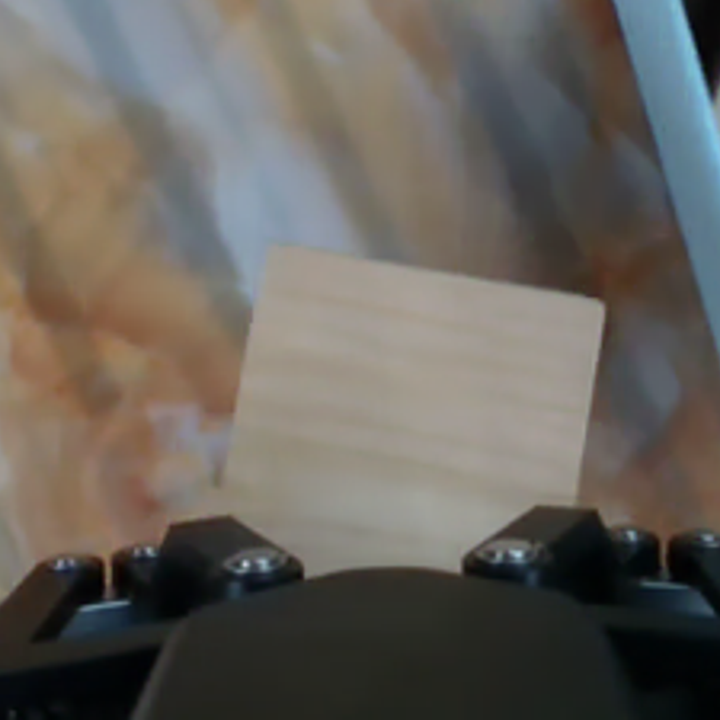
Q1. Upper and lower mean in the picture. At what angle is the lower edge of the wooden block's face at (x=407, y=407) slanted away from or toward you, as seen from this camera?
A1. toward by 5°

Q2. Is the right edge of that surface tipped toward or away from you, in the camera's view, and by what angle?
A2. toward by 7°

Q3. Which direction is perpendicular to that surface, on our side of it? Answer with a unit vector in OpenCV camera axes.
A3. [-0.16, -0.12, -0.98]

